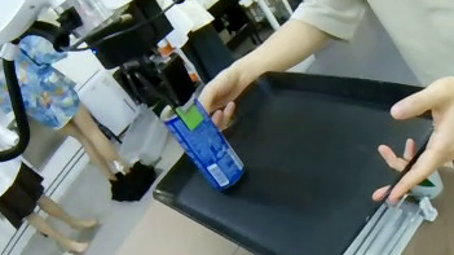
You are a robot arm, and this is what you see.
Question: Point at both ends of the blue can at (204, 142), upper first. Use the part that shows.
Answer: (175, 100) and (234, 184)

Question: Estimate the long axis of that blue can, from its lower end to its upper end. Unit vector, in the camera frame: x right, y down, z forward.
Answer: [-0.46, -0.71, -0.54]

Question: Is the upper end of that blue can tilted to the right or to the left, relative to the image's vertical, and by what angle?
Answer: left by 35°

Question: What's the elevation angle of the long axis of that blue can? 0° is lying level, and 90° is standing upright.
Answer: 82°

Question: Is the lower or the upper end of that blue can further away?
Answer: lower

